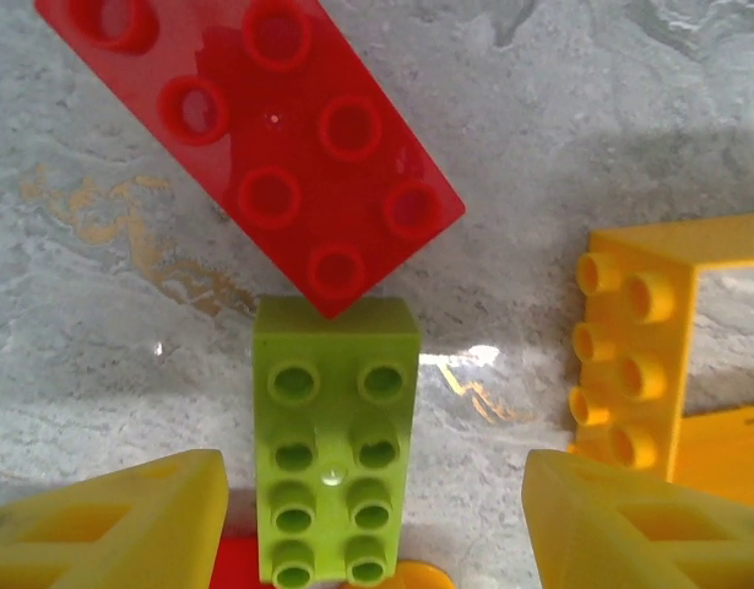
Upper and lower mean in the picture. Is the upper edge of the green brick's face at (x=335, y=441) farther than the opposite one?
Nope
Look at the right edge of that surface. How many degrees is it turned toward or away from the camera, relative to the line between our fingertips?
Away by 7 degrees
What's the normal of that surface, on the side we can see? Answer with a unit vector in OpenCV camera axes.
(0.13, 0.34, -0.93)
